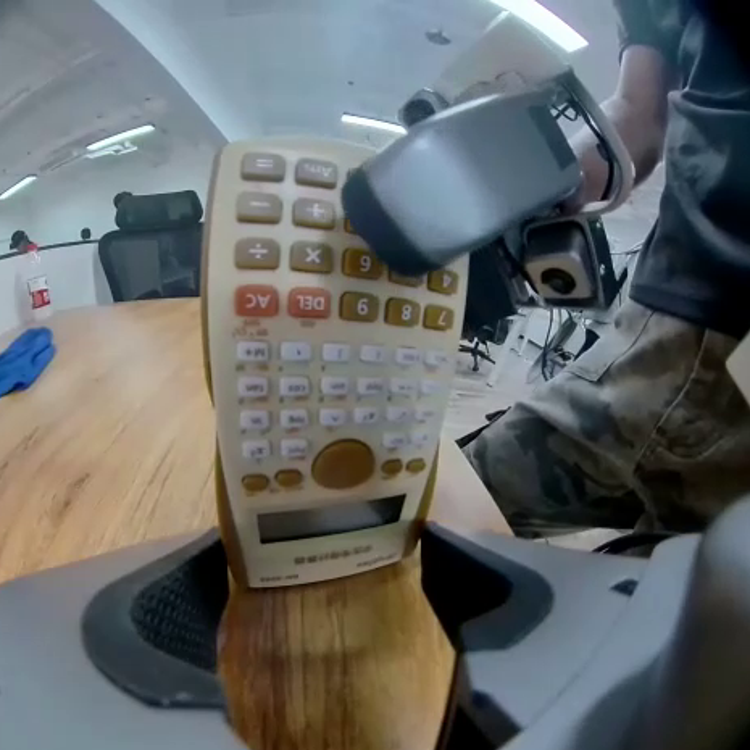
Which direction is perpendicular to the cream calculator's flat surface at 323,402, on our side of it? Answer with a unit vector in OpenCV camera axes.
[0.42, 0.19, -0.89]

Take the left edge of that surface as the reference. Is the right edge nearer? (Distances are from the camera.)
Nope.

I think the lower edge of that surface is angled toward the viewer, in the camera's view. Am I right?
Nope.

